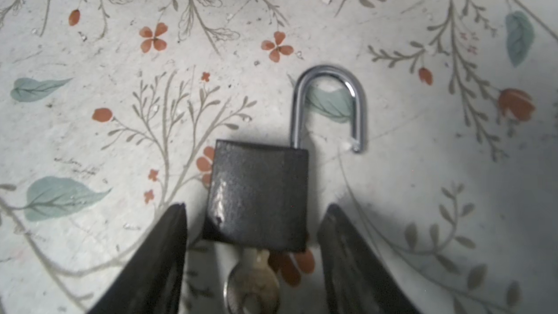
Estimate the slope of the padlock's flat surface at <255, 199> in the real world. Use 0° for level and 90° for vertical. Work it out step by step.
Normal (right, down, forward): [0.02, -0.05, -1.00]
Up: [-0.02, -0.10, -0.99]
Result: 4 degrees
